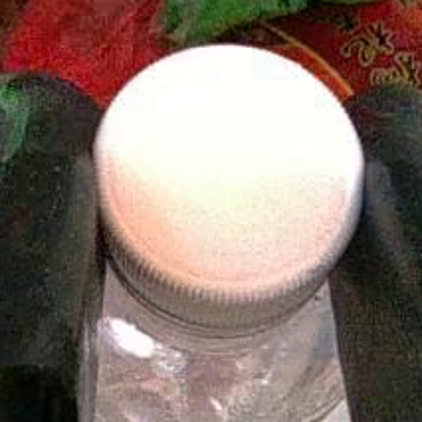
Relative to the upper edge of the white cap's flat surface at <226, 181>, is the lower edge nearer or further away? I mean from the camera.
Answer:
Nearer
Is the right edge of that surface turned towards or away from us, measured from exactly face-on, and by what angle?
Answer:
Away by 2 deg
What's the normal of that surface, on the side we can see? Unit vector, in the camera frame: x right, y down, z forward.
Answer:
(0.01, -0.37, -0.93)
